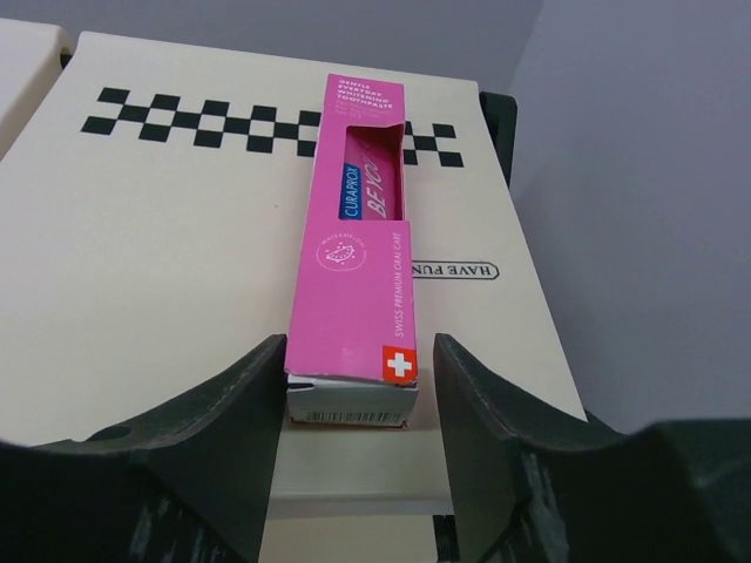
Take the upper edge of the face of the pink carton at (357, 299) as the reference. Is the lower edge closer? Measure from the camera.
yes

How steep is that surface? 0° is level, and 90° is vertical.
5°

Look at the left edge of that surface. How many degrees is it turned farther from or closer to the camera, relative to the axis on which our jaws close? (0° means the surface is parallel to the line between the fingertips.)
5° closer to the camera

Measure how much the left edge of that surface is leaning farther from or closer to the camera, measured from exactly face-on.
3° closer to the camera

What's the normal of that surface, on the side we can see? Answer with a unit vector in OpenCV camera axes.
x=0.07, y=-0.61, z=-0.79

